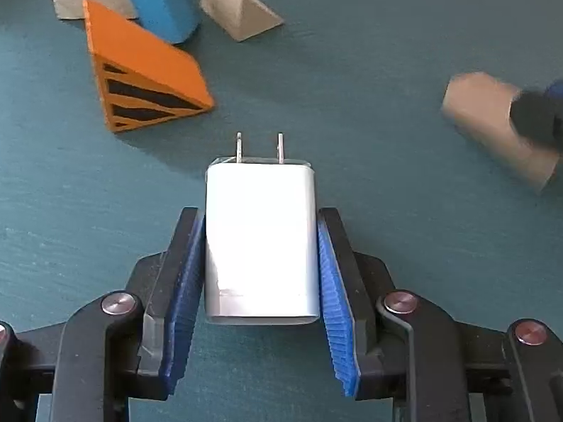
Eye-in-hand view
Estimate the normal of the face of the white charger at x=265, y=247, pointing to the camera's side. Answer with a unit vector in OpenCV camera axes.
[0.10, -0.28, -0.96]
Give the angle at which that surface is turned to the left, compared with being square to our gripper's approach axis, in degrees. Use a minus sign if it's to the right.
-4
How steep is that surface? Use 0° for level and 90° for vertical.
10°
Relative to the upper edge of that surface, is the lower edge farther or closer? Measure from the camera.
closer
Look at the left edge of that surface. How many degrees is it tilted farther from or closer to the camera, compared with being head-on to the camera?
closer by 4°
